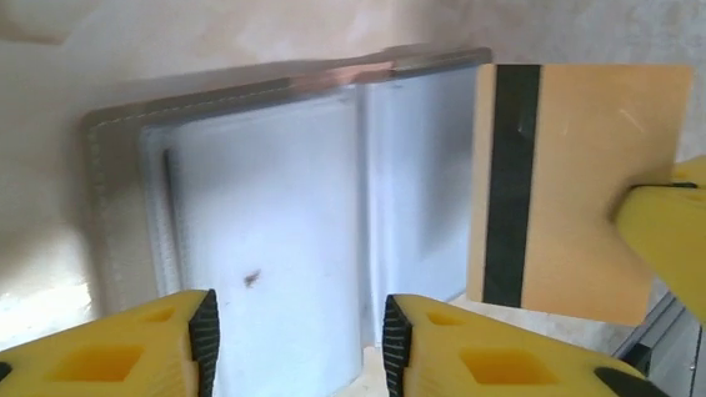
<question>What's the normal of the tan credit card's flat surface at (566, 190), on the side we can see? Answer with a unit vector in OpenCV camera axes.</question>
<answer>[-0.25, 0.38, -0.89]</answer>
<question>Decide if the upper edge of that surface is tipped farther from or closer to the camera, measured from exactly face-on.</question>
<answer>closer</answer>
